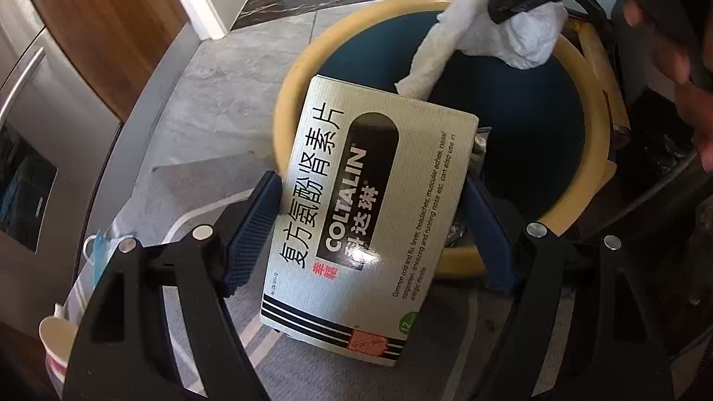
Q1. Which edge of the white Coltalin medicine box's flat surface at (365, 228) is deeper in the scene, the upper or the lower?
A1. the lower edge

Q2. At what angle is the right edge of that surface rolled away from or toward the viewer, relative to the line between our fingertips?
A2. 8° toward the viewer

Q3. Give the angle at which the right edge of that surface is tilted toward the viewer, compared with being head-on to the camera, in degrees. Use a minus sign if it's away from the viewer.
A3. 8

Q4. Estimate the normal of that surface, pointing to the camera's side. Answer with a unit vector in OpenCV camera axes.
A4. x=-0.17, y=0.08, z=-0.98

